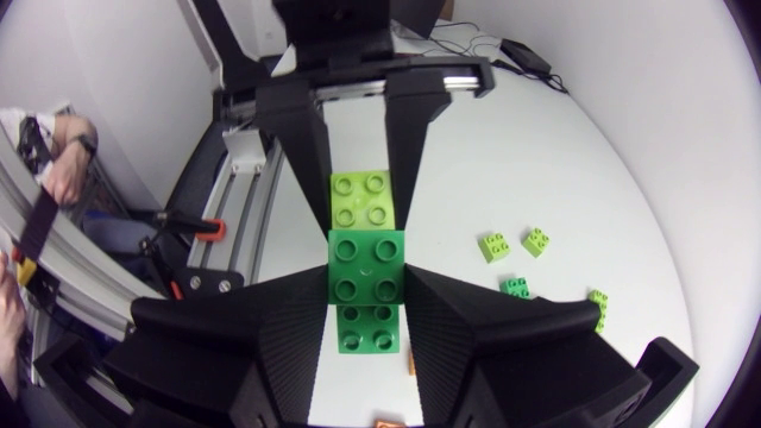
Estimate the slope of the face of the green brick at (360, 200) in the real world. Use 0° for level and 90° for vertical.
26°
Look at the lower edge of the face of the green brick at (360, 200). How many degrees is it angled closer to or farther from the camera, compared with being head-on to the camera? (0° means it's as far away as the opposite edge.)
Closer by 13°
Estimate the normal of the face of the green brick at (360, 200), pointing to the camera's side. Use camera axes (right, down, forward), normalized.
[0.01, -0.17, -0.99]
